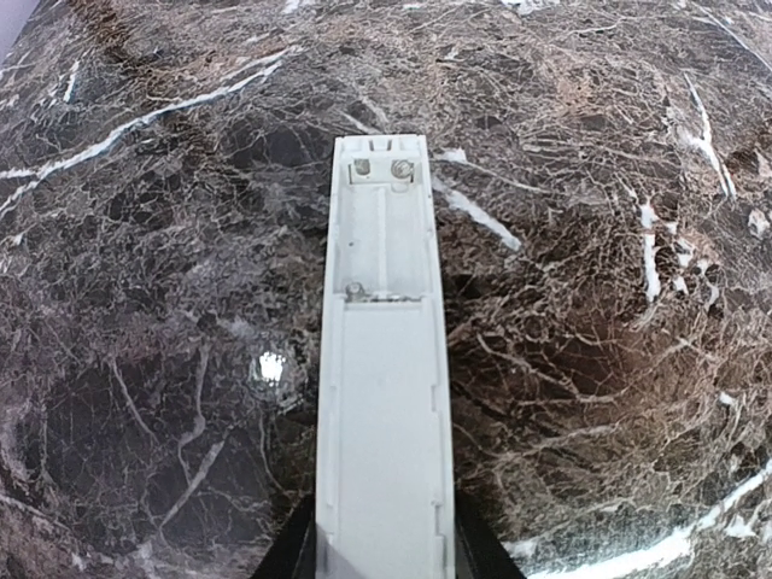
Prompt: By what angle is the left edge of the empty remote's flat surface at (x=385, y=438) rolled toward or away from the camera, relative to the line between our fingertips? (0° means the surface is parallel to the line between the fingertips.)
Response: 0 deg

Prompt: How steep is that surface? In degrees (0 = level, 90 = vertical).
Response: 14 deg

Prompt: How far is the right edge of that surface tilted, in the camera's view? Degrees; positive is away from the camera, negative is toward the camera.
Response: 0

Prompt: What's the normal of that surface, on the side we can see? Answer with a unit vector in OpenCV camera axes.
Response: [-0.01, -0.48, -0.88]

